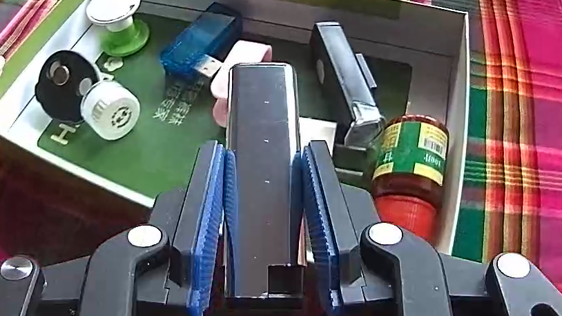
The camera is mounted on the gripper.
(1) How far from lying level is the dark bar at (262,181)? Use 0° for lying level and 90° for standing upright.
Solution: 2 deg.
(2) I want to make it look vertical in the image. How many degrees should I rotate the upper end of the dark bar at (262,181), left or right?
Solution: 0 deg.
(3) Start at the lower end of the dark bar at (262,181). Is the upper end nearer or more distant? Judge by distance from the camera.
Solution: More distant.
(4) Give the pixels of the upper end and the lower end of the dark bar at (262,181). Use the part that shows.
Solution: (263,61) and (261,300)
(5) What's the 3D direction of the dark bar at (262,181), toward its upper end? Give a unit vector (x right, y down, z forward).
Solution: (-0.02, -0.89, 0.46)
